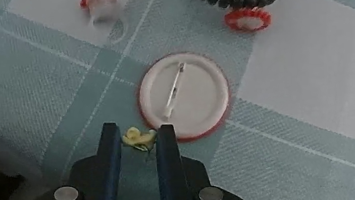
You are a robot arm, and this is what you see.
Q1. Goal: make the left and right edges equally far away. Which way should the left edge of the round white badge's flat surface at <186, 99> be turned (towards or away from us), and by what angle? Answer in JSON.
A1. {"turn": "away", "degrees": 1}

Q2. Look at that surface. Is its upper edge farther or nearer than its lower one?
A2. Farther

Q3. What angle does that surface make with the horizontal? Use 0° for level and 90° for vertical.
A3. 2°

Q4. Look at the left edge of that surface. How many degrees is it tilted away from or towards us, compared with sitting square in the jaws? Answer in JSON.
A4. {"direction": "away", "degrees": 7}

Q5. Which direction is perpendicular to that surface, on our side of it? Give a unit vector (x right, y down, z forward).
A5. x=0.00, y=-0.32, z=-0.95

